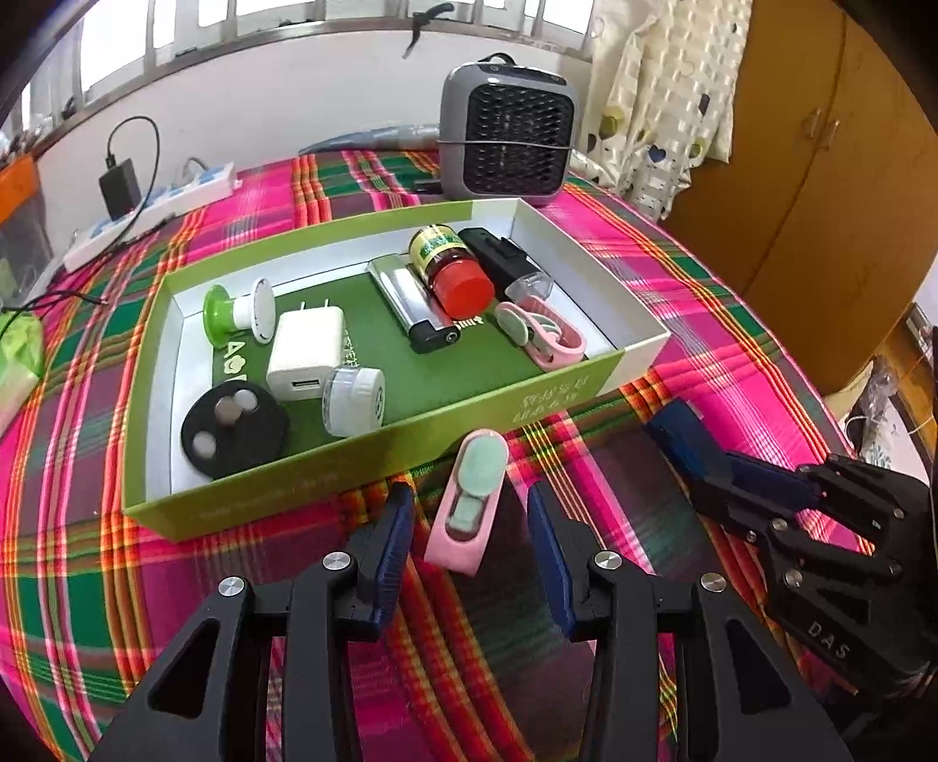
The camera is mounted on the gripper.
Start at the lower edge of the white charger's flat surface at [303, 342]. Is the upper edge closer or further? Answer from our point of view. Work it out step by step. Normal (right, down, forward): (0.12, -0.63, -0.76)
Result: further
